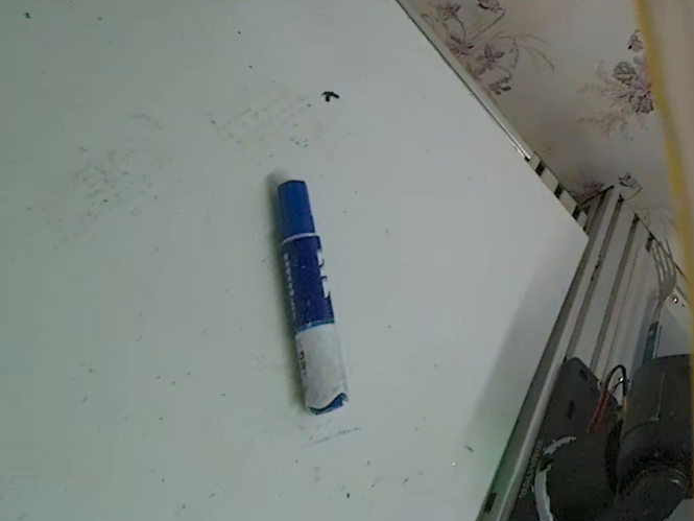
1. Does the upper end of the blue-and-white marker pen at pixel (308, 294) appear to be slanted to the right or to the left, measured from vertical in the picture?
to the left
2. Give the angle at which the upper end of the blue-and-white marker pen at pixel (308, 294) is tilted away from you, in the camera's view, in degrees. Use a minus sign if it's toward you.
16
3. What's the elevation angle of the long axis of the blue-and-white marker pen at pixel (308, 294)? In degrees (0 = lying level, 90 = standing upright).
1°
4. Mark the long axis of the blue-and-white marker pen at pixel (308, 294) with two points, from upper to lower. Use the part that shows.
(287, 180) and (329, 410)
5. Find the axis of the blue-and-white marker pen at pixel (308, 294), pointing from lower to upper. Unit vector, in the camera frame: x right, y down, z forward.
[-0.22, -0.93, 0.29]
